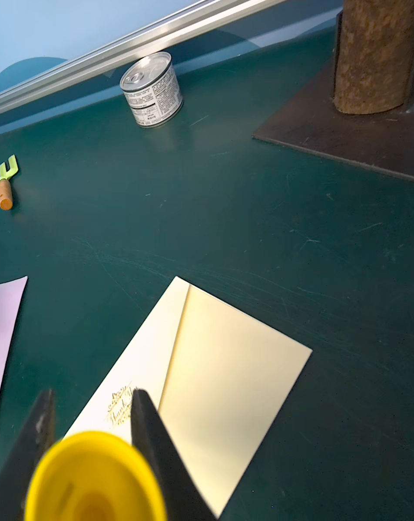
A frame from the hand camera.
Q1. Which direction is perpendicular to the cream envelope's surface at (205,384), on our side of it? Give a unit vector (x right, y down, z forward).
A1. [-0.18, -0.55, -0.81]

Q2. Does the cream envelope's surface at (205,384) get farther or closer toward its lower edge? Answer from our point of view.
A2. closer

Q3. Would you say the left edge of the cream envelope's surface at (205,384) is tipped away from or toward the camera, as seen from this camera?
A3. away from the camera

